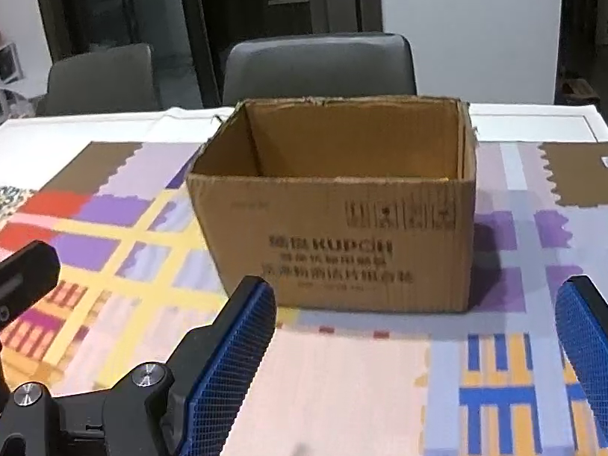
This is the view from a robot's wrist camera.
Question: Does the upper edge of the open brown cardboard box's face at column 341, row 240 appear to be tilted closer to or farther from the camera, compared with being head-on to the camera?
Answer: Closer.

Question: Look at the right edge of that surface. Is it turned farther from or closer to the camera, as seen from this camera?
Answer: Closer.

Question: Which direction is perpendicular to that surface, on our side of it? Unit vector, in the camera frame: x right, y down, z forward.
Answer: [-0.25, 0.65, -0.72]

